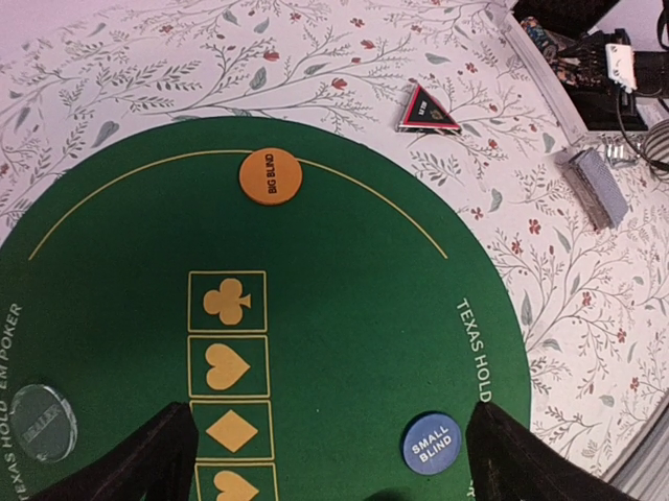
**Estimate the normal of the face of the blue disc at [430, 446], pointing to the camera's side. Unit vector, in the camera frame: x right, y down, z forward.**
[0.18, -0.28, -0.94]

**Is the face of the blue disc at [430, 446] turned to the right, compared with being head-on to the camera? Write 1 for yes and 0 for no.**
1

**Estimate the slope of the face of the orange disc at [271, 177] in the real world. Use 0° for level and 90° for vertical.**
2 degrees

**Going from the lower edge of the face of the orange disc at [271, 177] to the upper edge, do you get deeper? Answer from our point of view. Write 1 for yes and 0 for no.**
1

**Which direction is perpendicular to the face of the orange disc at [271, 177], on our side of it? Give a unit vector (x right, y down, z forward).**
[0.18, -0.25, -0.95]

